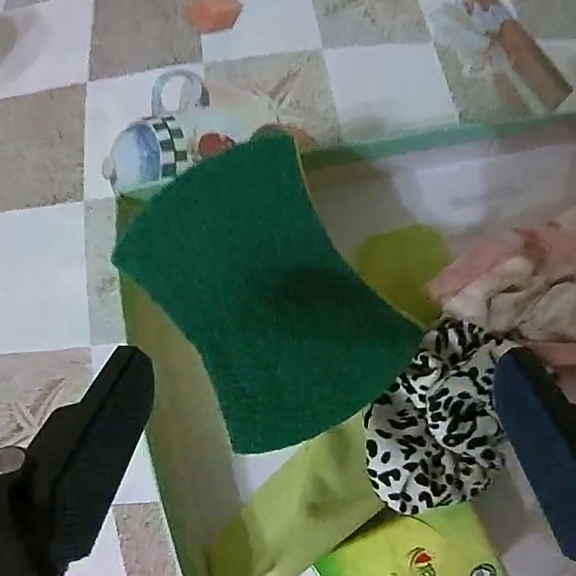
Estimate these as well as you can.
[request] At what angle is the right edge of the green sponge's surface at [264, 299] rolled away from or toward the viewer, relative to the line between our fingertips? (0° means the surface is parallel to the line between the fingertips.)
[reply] 3° toward the viewer
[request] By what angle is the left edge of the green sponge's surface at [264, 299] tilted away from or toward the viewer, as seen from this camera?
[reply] 8° away from the viewer
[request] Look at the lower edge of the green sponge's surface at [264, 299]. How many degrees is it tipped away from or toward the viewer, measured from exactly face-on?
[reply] 5° away from the viewer
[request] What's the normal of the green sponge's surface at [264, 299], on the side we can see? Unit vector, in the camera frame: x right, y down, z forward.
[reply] x=-0.09, y=0.06, z=-0.99
